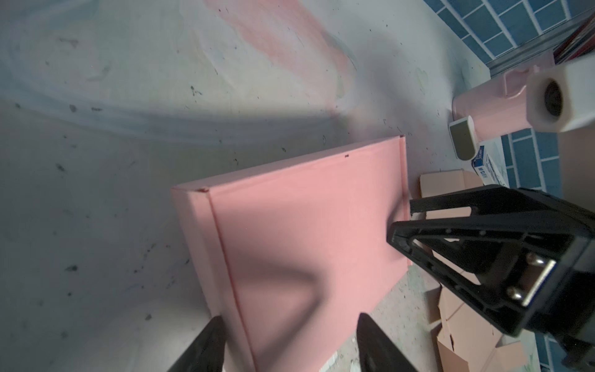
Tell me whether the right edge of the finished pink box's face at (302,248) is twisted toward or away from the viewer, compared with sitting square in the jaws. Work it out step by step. Normal (right, down, forward): (0.65, -0.02, -0.76)
Line between the fingertips: (1.00, 0.00, 0.05)
Result: Away from the viewer.
